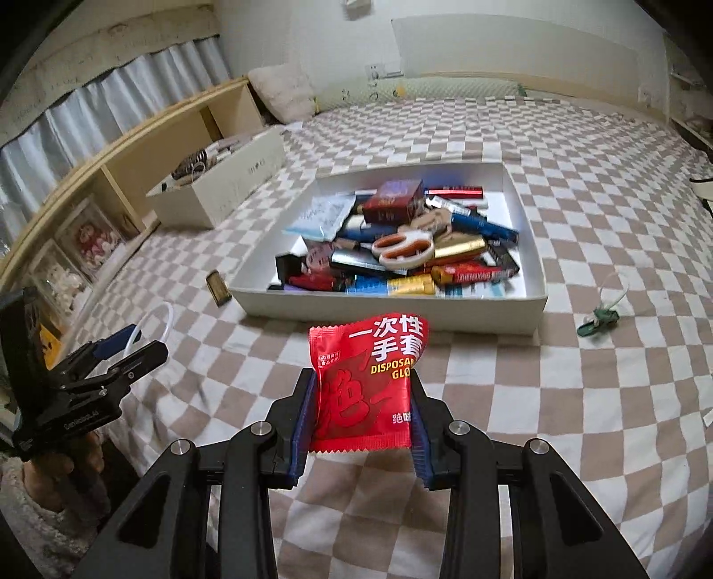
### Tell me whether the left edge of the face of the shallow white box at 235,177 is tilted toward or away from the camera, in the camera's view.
toward the camera

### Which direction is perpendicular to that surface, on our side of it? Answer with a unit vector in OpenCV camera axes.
(0.91, 0.20, -0.37)

